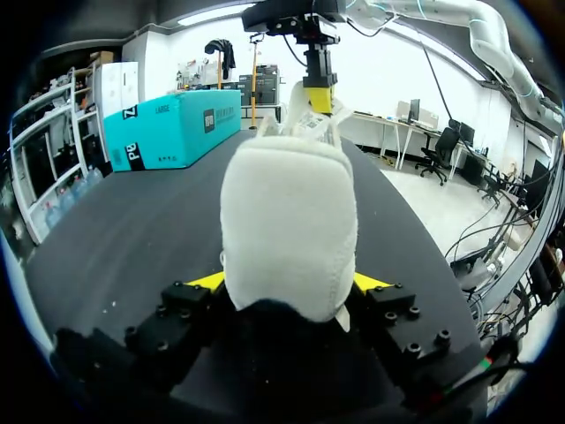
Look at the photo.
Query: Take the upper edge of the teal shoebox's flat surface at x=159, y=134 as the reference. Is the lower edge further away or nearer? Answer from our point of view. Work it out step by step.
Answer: Normal (right, down, forward): x=-0.05, y=0.61, z=-0.79
Result: Further away
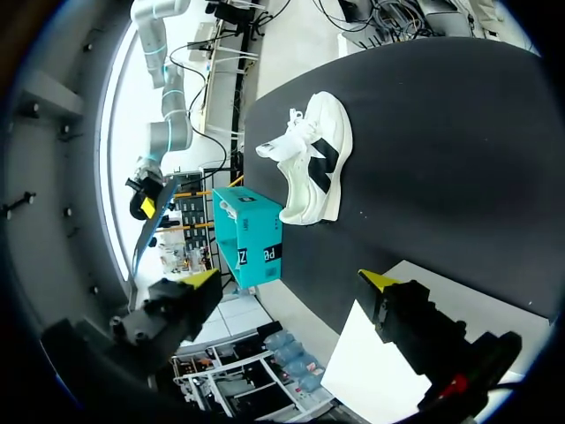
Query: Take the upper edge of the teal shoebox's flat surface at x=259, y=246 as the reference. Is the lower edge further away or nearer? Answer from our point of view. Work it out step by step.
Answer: Normal (right, down, forward): x=0.52, y=0.26, z=-0.81
Result: Further away
